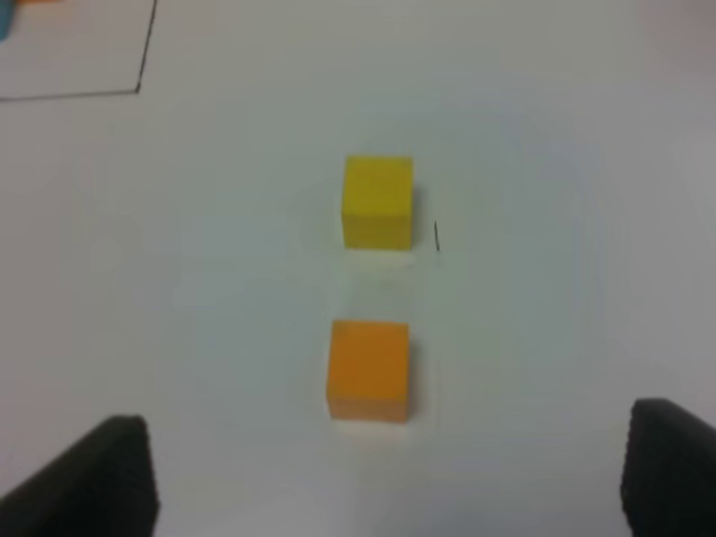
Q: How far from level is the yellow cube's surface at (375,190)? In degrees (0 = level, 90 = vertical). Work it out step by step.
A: Normal (right, down, forward): (-0.02, -0.45, -0.89)
Up: (-0.03, -0.49, -0.87)
Result: 3°
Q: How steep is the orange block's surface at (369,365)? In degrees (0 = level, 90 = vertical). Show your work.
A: Normal (right, down, forward): (-0.01, -0.41, -0.91)
Up: (-0.03, -0.49, -0.87)
Result: 5°
